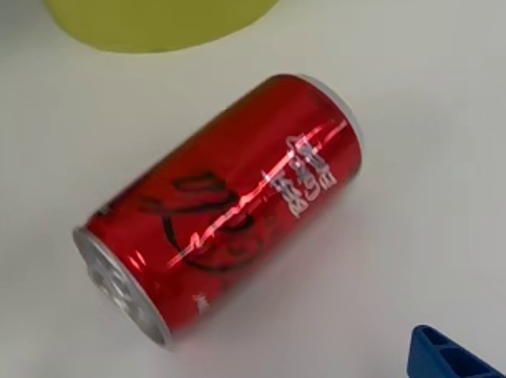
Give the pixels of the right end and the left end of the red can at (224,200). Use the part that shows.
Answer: (339,98) and (111,301)
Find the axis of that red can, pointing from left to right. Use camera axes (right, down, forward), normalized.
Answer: (0.68, -0.62, 0.39)
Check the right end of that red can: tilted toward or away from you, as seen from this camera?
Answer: away from me
